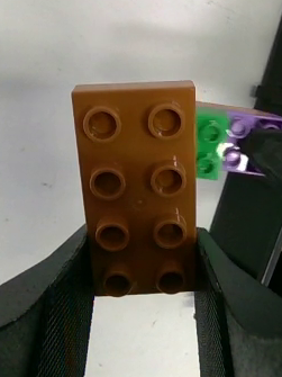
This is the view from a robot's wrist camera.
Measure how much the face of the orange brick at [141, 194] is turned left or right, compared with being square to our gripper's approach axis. Right by 4 deg
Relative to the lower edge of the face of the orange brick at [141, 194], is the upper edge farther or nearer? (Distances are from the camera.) Nearer
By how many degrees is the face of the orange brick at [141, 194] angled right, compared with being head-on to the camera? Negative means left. 0
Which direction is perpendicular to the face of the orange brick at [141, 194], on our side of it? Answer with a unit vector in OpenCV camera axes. x=0.01, y=0.37, z=-0.93
